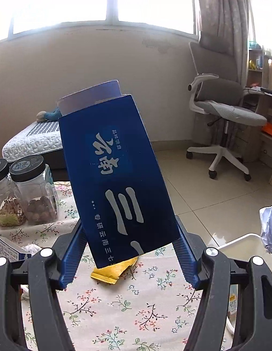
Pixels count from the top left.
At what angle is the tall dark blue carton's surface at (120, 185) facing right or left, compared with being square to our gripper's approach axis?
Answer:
left by 2°
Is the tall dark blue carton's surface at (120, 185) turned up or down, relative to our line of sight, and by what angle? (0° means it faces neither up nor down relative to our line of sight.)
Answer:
up by 4°
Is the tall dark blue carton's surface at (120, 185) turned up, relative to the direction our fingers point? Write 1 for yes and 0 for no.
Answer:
1
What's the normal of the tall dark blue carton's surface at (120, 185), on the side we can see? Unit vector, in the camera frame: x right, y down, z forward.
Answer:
[0.02, -0.14, -0.99]
